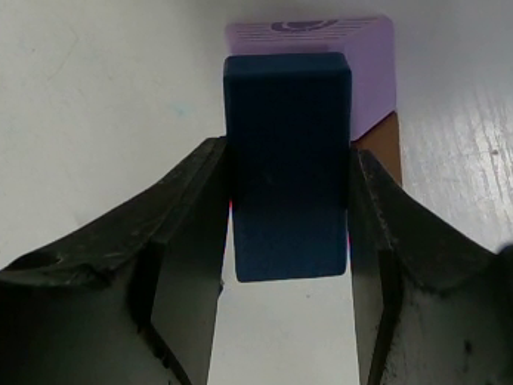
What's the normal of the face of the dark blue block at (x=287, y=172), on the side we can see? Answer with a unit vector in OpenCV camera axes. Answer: (-0.06, 0.52, -0.85)
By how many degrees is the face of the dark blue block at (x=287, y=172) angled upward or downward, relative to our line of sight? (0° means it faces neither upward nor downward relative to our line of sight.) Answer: Downward by 29 degrees.
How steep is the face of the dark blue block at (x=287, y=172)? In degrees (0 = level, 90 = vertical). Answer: 13 degrees.
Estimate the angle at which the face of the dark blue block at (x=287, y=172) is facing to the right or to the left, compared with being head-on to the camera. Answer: To the left by 1 degree.
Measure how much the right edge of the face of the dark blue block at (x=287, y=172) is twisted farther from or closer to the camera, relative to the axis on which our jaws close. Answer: Farther from the camera by 2 degrees.
